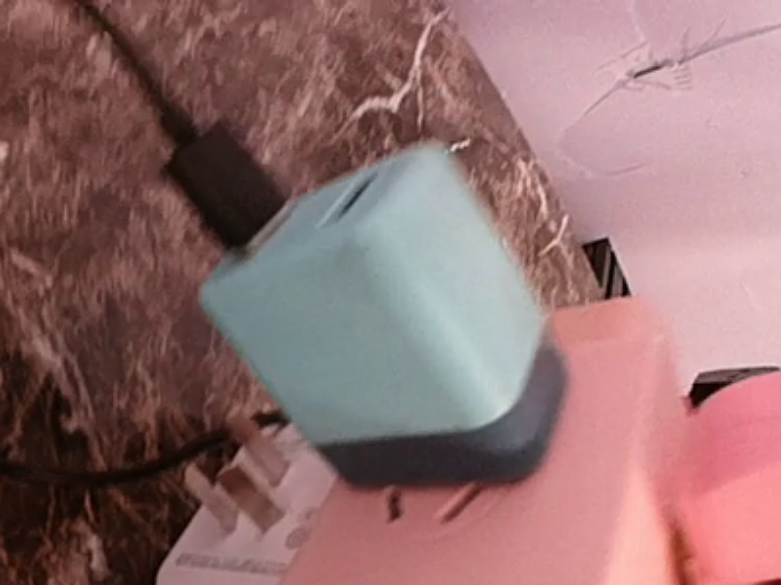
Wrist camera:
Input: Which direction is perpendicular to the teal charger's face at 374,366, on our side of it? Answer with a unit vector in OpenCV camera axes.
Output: (-0.28, 0.56, -0.78)
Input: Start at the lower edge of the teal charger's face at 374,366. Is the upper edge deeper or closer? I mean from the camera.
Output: closer
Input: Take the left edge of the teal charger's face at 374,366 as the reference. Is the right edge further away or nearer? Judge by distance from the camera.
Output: nearer
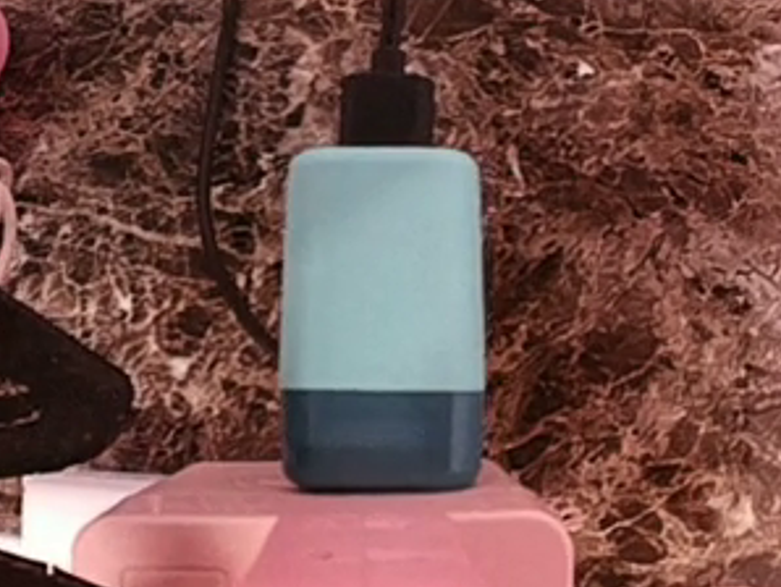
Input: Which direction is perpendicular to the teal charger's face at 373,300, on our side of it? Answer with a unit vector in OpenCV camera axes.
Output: (-0.01, -0.15, -0.99)
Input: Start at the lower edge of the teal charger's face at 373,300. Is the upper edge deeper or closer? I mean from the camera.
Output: deeper
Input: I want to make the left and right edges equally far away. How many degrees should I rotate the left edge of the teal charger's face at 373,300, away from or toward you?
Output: turn it toward me by 1°
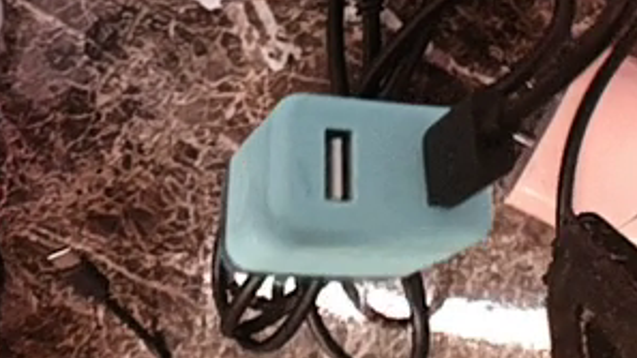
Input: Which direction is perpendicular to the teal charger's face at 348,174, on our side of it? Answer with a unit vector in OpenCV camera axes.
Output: (0.28, -0.03, -0.96)
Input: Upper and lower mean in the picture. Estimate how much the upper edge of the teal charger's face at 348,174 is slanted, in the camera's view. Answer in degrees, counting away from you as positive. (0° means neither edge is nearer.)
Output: 3
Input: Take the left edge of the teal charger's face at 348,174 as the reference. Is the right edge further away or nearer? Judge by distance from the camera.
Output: further away
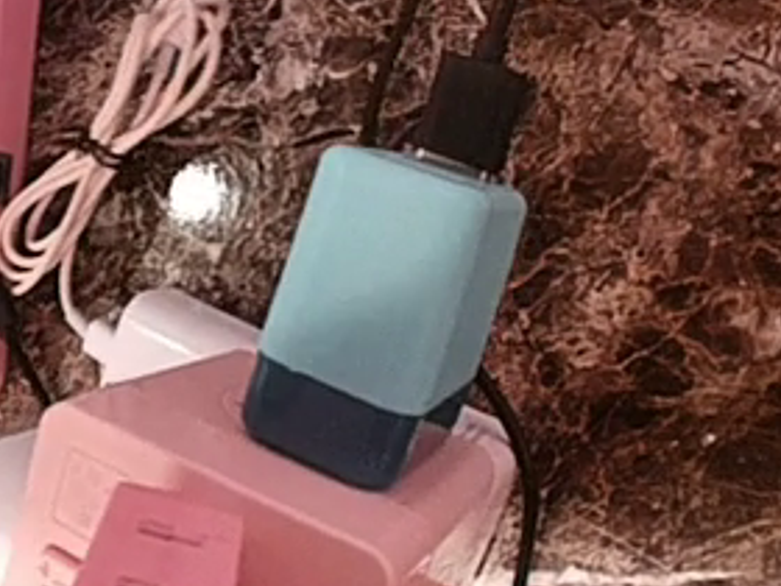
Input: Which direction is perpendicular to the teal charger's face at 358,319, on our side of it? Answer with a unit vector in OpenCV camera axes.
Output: (-0.25, -0.05, -0.97)
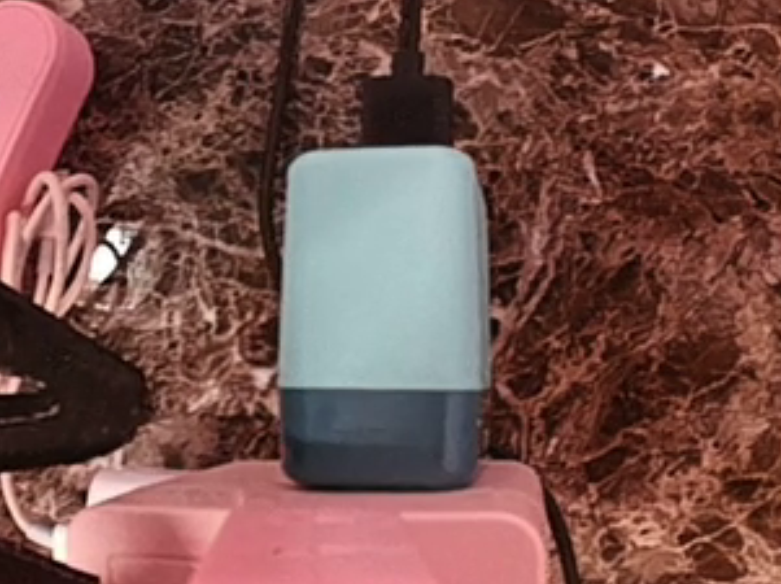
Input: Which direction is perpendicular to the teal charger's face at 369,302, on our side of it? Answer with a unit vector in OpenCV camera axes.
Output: (-0.08, -0.15, -0.99)
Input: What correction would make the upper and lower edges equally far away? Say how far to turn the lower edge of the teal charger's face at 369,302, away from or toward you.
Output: turn it away from me by 8°
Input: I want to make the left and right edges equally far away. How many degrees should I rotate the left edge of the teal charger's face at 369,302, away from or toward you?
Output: turn it toward me by 6°
